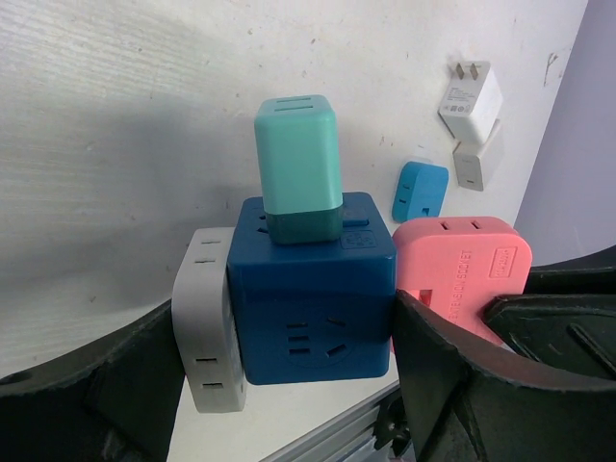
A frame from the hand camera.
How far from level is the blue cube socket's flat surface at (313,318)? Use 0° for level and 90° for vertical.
40 degrees
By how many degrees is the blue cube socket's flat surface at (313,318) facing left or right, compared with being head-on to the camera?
6 degrees right
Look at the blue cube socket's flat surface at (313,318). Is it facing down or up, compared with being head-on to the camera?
down
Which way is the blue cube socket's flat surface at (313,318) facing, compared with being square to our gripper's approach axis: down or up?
up
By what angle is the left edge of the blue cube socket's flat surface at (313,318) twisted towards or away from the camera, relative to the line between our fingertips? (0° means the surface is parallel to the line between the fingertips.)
4 degrees towards the camera
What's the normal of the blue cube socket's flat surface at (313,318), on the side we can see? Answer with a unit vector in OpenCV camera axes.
(0.07, 0.44, -0.90)
